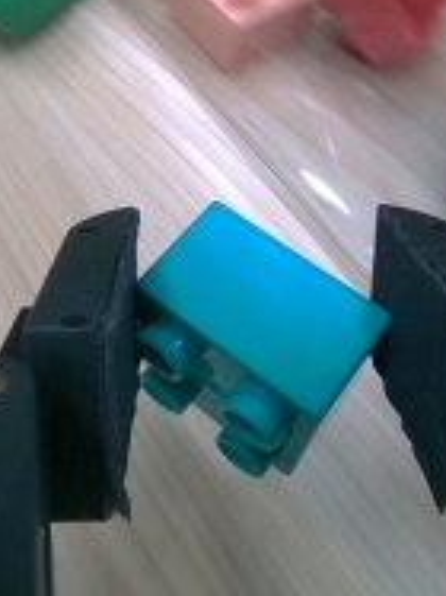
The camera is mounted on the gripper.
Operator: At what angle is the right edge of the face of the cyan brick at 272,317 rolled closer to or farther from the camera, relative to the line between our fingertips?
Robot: farther by 3°
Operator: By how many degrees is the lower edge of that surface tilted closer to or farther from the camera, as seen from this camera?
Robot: closer by 22°
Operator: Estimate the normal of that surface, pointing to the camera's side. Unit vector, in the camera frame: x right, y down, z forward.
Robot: (0.10, -0.40, -0.91)
